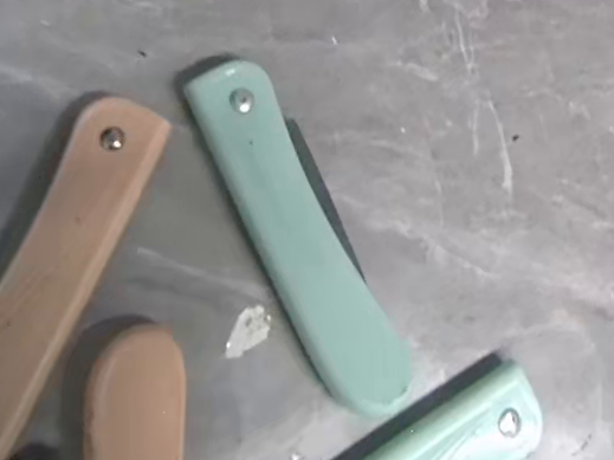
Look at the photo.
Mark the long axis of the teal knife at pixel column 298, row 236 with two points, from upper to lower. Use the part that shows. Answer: column 214, row 66 and column 386, row 416
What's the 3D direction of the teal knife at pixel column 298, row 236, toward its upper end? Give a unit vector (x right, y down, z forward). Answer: (-0.48, -0.88, -0.02)
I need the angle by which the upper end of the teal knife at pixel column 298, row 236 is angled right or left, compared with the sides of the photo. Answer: Left by 26 degrees.
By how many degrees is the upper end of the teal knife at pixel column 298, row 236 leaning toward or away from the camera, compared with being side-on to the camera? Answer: Toward by 1 degree.
